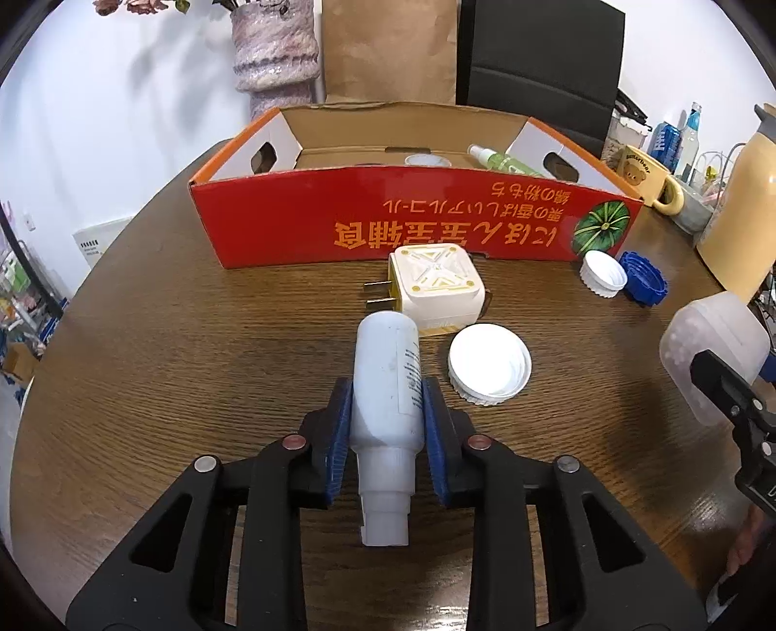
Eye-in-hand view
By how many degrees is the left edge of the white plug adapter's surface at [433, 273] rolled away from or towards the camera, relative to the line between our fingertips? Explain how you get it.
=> Normal (right, down, forward): [0.03, -0.64, -0.77]
Line between the fingertips: [1.00, 0.01, 0.02]
Result: 1 deg towards the camera
